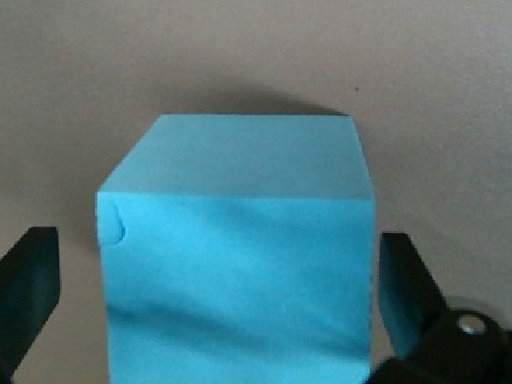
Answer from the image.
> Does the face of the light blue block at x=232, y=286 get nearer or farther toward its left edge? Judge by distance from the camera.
Farther.
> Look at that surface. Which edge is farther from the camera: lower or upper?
Lower.
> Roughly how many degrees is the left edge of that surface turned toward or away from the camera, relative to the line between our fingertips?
5 degrees away.
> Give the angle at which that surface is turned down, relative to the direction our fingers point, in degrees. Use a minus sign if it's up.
4
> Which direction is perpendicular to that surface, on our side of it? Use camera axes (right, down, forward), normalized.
[-0.08, 0.40, -0.91]
